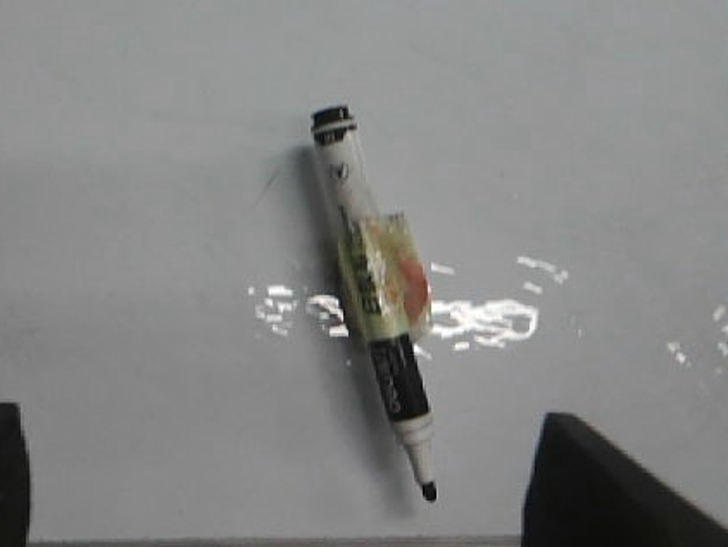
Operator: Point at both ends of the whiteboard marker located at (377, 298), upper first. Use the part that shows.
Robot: (326, 108) and (431, 501)
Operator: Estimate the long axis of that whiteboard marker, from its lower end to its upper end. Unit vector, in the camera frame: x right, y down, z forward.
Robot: (-0.25, -0.96, -0.09)
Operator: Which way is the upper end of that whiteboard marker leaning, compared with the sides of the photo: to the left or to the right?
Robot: left
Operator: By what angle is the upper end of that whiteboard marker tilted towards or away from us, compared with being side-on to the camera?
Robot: 7 deg towards
